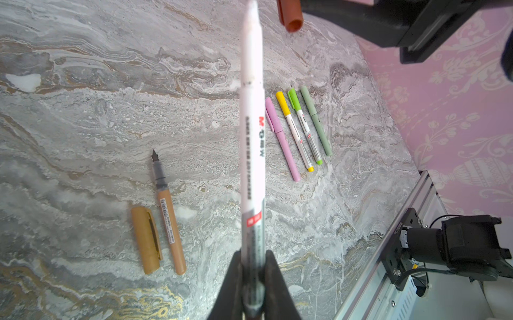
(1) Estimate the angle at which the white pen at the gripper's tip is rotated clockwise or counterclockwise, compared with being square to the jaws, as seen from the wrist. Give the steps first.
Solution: Ends: upper (251, 0); lower (253, 318)
Axis, lower to upper (right, down, forward): (0.00, -0.99, -0.12)
Fingers: (-0.02, -0.46, 0.89)
Result: 0°
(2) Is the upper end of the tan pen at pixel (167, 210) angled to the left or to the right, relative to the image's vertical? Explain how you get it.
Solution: Ends: upper (153, 150); lower (182, 274)
Result: left
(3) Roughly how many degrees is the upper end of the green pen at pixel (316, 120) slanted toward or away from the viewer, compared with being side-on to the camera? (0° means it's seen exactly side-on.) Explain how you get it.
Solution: Ends: upper (302, 85); lower (330, 155)
Axis, lower to upper (right, down, forward): (-0.37, -0.93, 0.04)
Result: away by 6°
